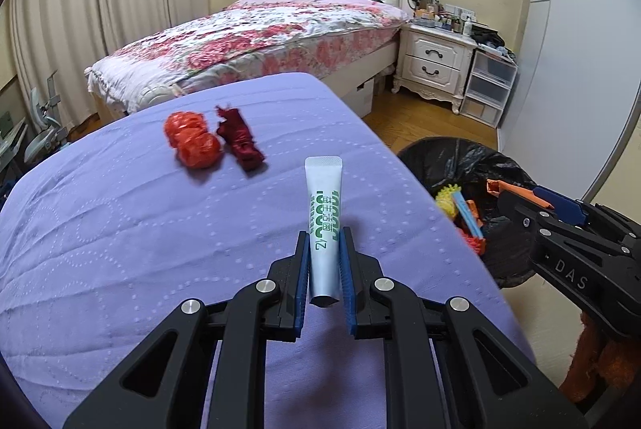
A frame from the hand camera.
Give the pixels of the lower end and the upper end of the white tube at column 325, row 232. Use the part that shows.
column 326, row 307 and column 323, row 156
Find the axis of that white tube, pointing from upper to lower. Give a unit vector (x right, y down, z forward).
(0.00, 0.85, -0.52)
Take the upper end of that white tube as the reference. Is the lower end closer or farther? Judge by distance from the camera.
closer
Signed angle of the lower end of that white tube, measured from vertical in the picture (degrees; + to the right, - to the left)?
1
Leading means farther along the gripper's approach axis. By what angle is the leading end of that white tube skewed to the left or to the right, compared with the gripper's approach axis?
1 deg left
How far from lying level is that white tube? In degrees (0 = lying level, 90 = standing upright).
5 deg
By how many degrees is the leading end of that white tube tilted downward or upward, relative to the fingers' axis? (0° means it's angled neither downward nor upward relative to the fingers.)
35 deg up
